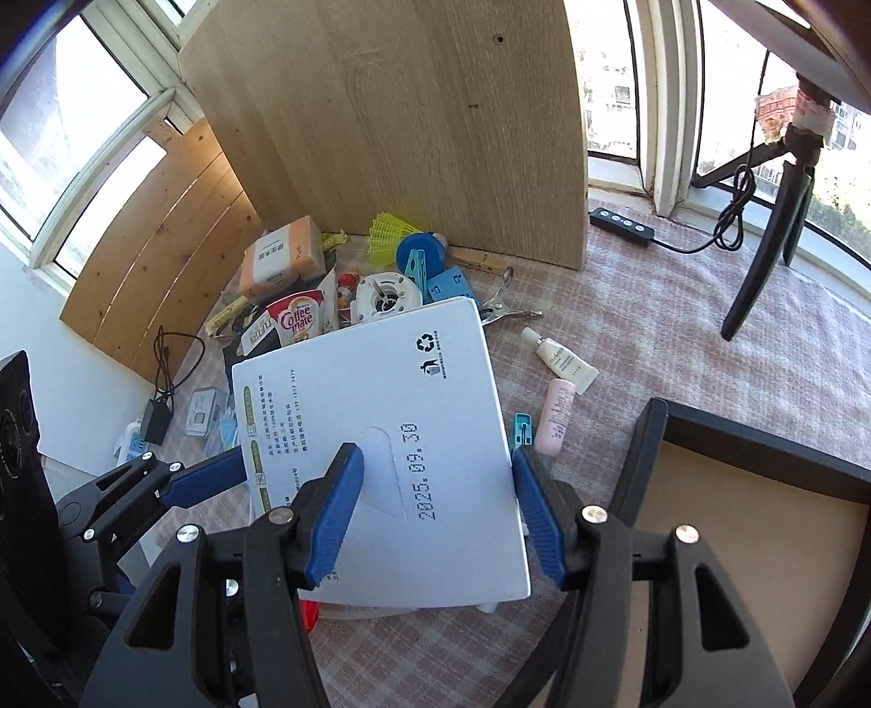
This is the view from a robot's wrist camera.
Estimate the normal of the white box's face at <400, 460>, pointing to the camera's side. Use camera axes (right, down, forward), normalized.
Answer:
x=-0.20, y=-0.16, z=-0.97
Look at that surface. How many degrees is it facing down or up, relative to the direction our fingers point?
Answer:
23° up
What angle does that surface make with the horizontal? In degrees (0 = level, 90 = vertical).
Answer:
19°
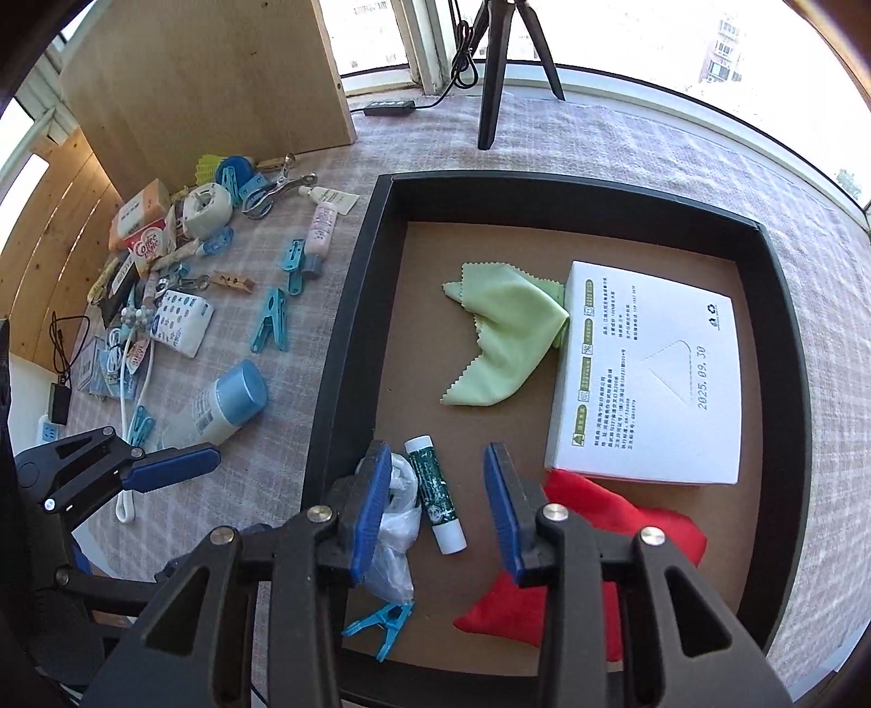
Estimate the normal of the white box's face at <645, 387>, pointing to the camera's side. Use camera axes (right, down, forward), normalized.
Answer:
x=-0.17, y=-0.32, z=-0.93
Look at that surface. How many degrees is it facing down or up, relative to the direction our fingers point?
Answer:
32° up
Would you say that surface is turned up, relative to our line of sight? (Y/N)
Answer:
Y
